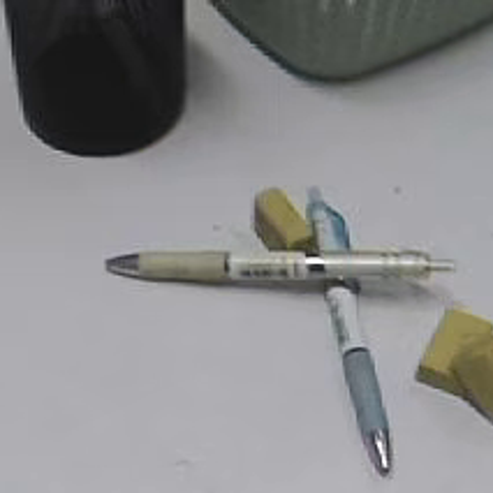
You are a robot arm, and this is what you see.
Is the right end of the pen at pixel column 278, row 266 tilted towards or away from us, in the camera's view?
Towards.
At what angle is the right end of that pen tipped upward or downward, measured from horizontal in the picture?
1° up.
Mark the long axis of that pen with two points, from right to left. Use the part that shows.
column 452, row 263 and column 107, row 268
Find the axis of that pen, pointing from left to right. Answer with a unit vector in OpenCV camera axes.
(0.99, -0.01, -0.17)
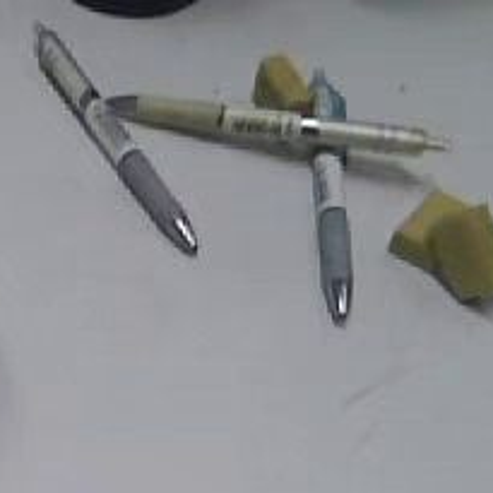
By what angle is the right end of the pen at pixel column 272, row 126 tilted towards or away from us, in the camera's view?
6° towards.
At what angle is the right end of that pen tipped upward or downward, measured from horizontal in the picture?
6° down.
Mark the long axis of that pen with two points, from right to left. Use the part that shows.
column 450, row 146 and column 106, row 107
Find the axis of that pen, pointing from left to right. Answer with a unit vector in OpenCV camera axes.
(0.98, 0.18, -0.11)
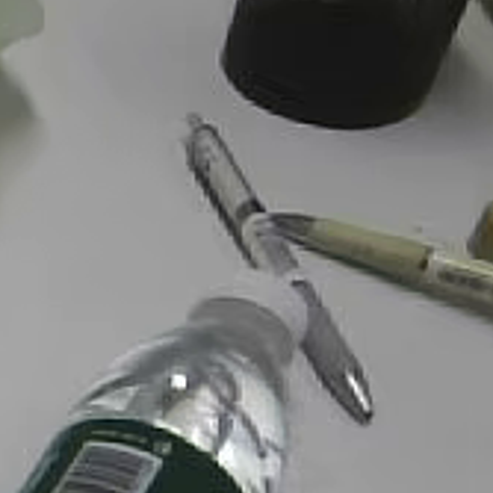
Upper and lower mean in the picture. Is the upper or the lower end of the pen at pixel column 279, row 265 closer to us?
Lower.
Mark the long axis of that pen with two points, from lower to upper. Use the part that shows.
column 375, row 416 and column 186, row 119
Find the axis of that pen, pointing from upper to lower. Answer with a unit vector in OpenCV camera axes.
(0.40, 0.70, -0.59)
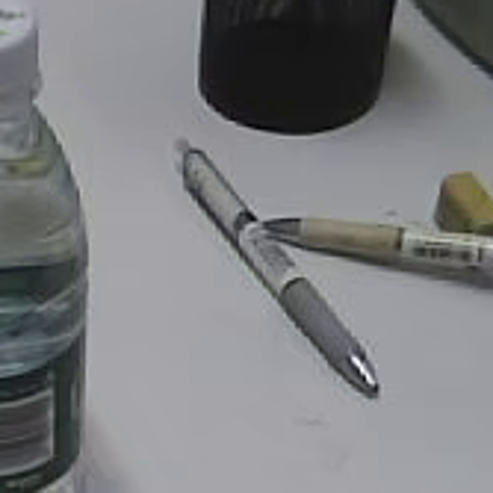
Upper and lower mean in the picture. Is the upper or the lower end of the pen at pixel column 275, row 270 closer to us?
Lower.
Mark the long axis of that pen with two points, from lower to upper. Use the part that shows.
column 376, row 394 and column 174, row 145
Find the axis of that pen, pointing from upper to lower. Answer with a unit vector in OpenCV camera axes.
(0.49, 0.61, -0.62)
